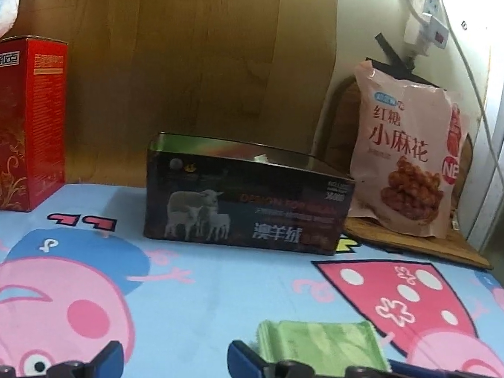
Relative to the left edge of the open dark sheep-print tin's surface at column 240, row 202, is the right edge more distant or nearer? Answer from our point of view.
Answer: more distant
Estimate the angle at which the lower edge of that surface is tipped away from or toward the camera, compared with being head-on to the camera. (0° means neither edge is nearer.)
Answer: away by 20°
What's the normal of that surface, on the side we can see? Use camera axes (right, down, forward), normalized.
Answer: [0.22, 0.30, -0.93]
